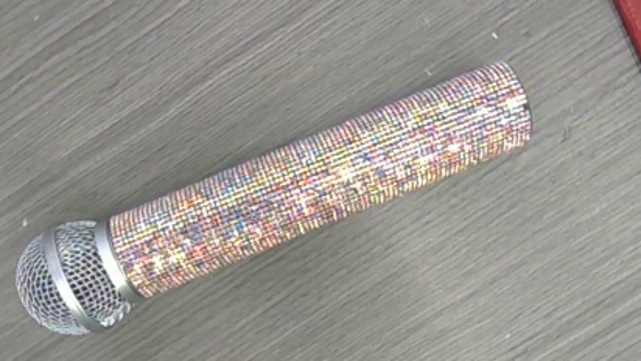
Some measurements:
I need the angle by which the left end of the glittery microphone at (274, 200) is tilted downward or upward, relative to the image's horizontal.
Downward by 22 degrees

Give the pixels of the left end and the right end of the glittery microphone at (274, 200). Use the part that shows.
(22, 303) and (526, 99)

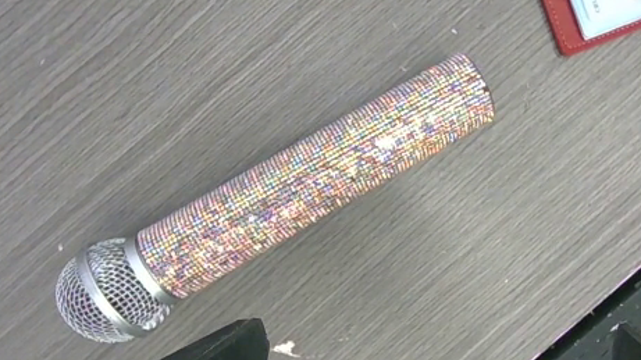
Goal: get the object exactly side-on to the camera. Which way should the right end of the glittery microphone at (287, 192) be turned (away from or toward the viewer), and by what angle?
Turn it away from the viewer by 6 degrees

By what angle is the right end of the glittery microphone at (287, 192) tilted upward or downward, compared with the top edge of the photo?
Upward by 30 degrees

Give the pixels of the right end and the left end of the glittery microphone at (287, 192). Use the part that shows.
(483, 79) and (66, 321)

